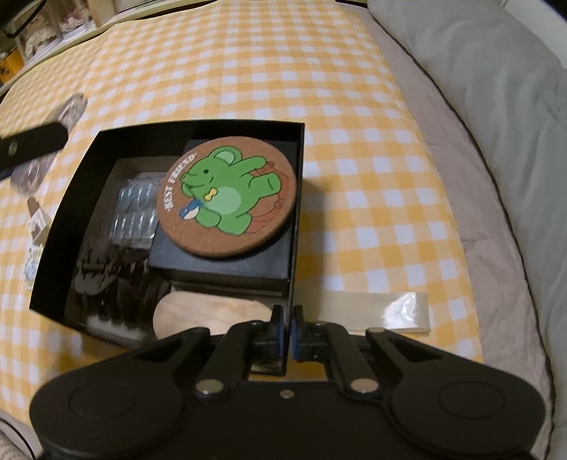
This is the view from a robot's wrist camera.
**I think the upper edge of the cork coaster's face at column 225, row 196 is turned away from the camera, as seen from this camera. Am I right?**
yes

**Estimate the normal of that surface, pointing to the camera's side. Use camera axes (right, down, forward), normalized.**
(-0.02, -0.43, -0.90)

